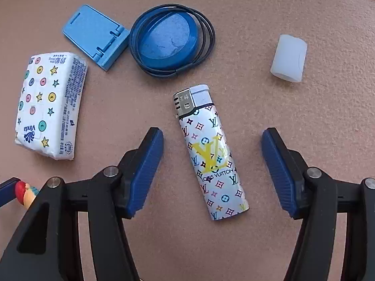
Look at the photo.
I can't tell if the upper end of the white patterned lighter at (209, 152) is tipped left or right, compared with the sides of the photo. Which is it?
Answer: left
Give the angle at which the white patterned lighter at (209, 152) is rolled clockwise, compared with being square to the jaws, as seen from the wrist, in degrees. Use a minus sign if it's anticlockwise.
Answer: -22
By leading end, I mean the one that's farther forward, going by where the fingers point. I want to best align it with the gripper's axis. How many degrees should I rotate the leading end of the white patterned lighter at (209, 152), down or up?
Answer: turn it 54 degrees down
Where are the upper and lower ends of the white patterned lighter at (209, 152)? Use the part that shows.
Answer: (189, 87) and (231, 216)
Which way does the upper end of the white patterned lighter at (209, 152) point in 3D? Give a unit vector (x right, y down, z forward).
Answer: [-0.28, -0.95, 0.10]
